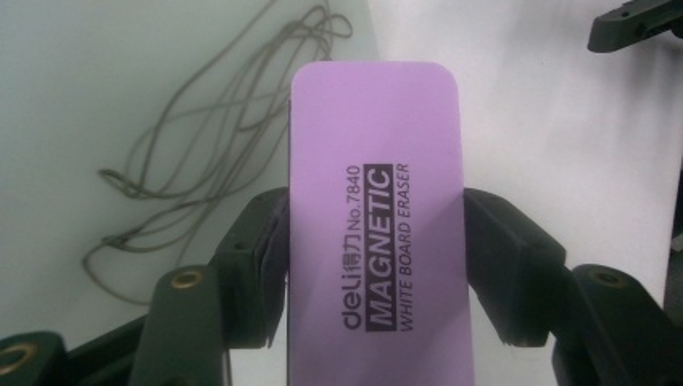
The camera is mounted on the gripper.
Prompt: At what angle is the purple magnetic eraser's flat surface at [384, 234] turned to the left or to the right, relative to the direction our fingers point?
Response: 2 degrees to the right

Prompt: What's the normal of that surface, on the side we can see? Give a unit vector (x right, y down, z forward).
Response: (0.04, -0.15, -0.99)

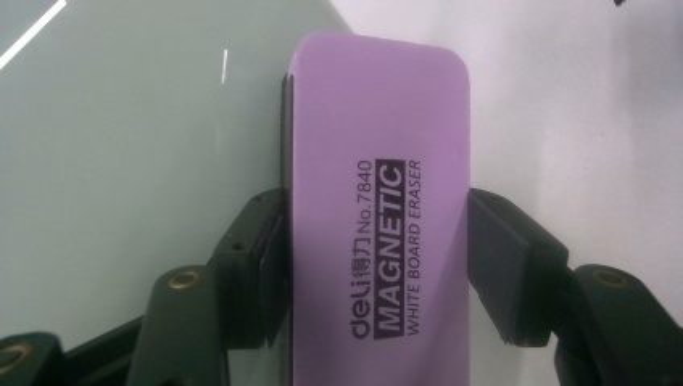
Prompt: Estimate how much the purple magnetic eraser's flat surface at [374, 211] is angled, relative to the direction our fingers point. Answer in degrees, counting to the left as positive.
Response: -12

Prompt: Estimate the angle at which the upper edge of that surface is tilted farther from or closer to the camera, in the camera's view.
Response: 2 degrees farther from the camera

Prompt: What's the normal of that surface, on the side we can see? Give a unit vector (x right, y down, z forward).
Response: (0.20, -0.09, -0.98)

